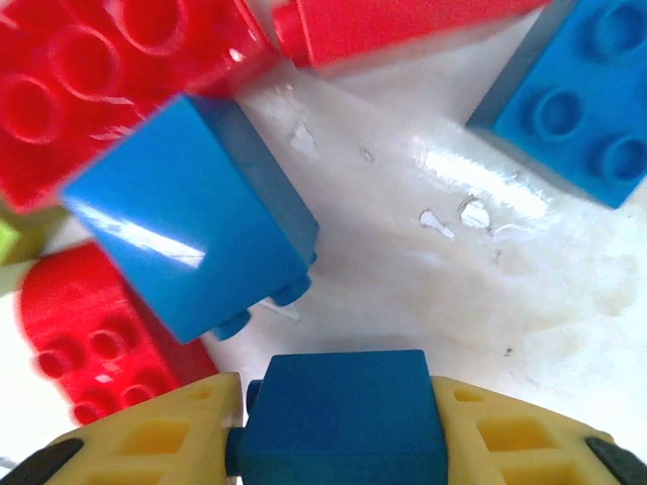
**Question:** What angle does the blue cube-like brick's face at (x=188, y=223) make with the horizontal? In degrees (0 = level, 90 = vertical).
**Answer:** 1 degree.

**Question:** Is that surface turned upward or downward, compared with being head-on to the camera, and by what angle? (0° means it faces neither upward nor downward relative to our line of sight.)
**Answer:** 17 degrees down.

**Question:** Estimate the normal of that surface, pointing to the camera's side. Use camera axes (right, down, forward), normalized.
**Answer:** (-0.05, 0.32, -0.95)

